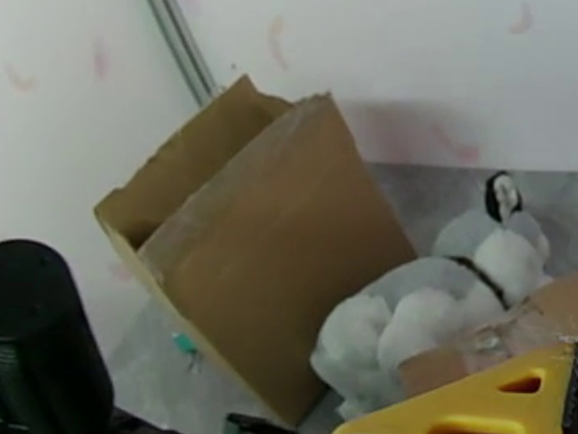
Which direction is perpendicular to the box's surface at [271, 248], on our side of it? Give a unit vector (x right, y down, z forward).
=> [0.54, 0.20, -0.82]
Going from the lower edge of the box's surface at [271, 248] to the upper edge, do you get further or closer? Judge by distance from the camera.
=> closer
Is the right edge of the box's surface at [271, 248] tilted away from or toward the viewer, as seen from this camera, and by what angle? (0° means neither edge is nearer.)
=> 32 degrees away
